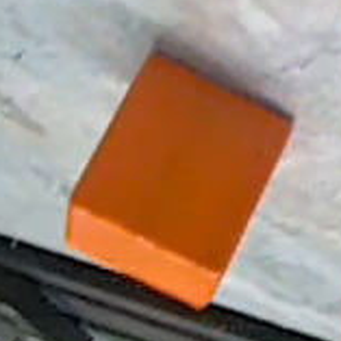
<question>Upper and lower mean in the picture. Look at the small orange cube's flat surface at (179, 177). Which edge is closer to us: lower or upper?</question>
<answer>Lower</answer>
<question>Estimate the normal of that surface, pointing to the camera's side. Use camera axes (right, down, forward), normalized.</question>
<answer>x=0.12, y=-0.20, z=-0.97</answer>
